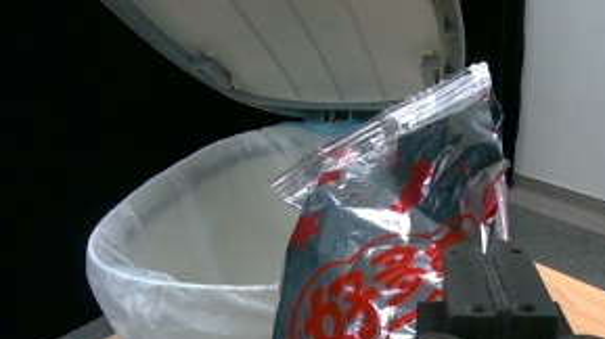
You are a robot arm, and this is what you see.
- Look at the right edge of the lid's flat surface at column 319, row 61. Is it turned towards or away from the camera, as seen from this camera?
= towards the camera
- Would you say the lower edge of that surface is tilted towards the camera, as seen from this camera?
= no
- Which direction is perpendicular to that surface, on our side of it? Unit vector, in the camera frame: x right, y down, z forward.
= [-0.20, 0.90, -0.38]
